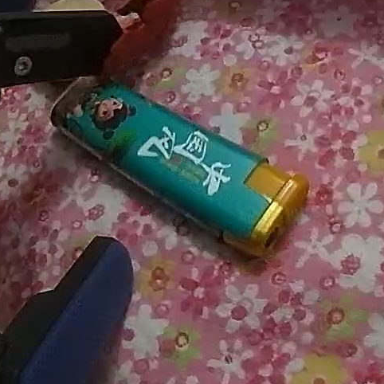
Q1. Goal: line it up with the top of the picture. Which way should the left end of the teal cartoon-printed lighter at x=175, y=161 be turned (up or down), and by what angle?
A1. turn it 33 degrees down

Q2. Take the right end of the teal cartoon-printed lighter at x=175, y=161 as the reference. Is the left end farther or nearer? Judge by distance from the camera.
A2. farther

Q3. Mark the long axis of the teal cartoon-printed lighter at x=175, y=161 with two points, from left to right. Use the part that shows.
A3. x=65, y=87 and x=289, y=230

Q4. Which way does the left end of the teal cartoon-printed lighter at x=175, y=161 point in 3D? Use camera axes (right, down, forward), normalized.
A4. (-0.76, -0.49, 0.43)

